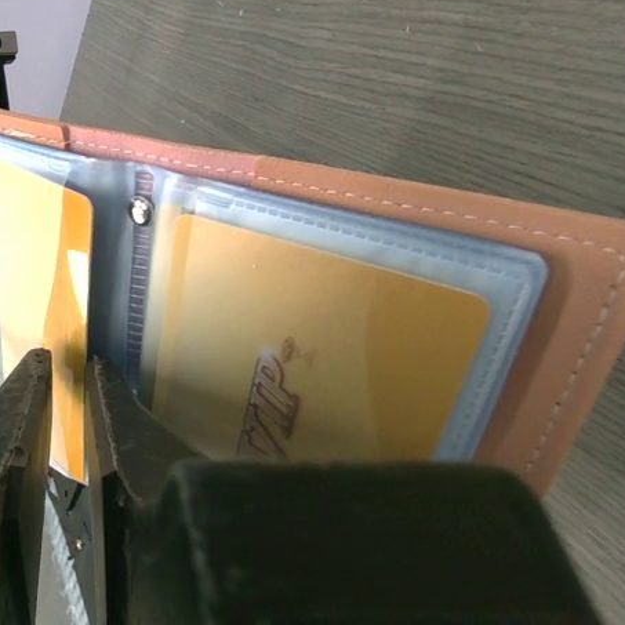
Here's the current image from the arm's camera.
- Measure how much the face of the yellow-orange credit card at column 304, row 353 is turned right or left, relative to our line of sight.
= 26° left
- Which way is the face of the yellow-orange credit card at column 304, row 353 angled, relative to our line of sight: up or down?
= down
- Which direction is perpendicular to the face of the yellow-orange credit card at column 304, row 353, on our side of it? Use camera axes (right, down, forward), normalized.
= (-0.40, 0.29, -0.87)
